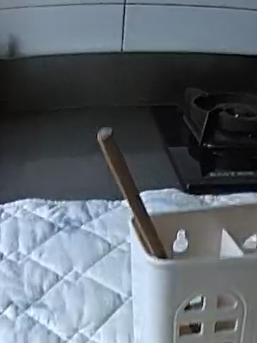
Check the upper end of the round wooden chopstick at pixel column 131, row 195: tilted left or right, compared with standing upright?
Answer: Left.
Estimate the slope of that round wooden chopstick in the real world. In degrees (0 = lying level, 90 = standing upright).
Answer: 63°.
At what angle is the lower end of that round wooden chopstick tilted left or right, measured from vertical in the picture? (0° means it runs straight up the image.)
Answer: 24° right.
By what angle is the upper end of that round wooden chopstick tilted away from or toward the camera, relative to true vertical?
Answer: 21° toward the camera.
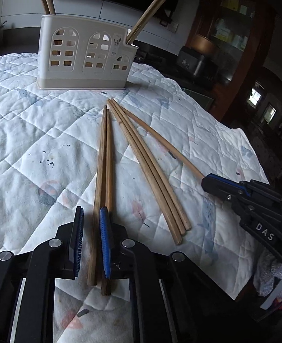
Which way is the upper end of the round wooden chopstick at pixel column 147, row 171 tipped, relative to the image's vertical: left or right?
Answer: Left.
